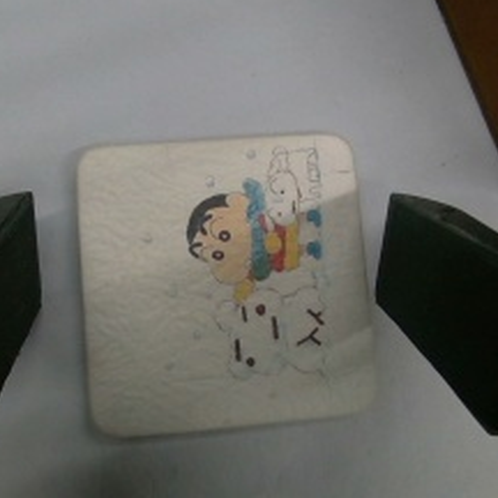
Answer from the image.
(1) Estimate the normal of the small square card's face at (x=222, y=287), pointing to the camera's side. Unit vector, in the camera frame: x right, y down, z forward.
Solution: (0.17, 0.01, -0.99)
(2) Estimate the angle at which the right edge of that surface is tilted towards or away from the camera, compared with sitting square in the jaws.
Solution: away from the camera by 2°
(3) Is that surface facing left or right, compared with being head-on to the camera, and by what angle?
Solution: right by 7°
